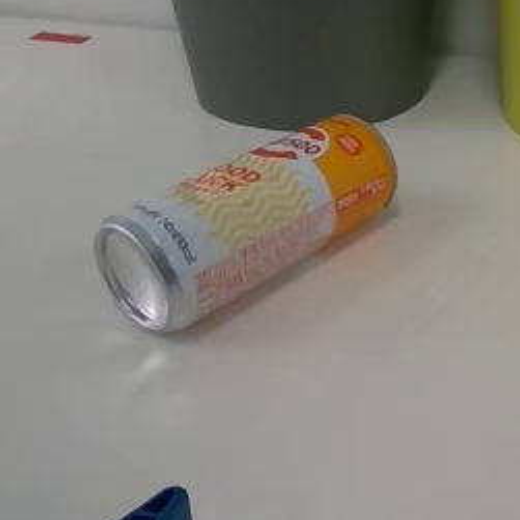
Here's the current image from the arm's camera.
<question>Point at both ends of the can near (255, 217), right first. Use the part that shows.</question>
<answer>(387, 144) and (114, 297)</answer>
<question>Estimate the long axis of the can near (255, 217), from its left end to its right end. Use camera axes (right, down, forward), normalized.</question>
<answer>x=0.71, y=-0.45, z=0.53</answer>
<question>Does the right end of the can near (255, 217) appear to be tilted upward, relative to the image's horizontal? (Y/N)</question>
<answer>Y</answer>
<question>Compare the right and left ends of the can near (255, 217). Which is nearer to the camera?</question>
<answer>left</answer>
